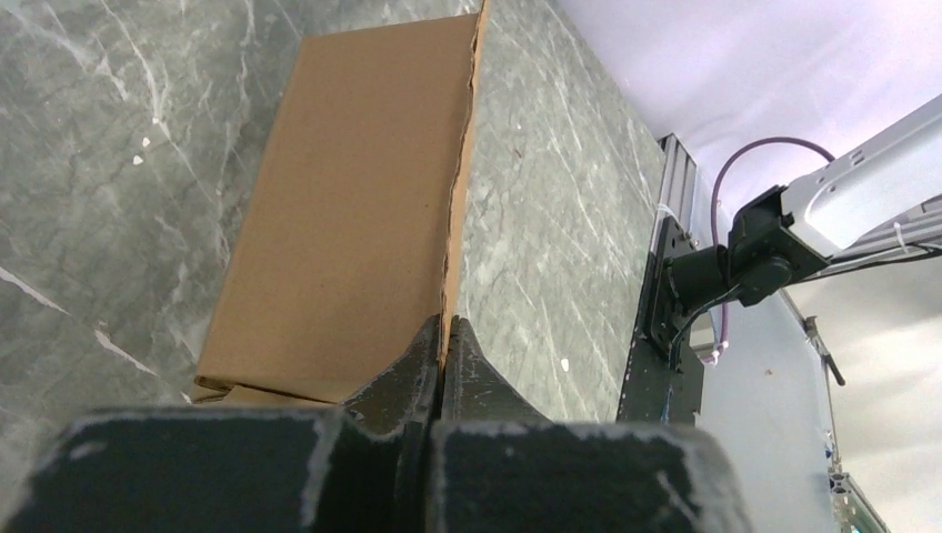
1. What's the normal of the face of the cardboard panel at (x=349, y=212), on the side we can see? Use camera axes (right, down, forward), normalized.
x=-0.22, y=-0.43, z=-0.88
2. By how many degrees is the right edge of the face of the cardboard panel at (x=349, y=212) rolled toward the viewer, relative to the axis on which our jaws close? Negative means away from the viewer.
13
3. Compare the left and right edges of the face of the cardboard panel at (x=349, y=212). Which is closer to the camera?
The right edge.
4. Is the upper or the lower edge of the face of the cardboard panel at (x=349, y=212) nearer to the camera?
The lower edge.
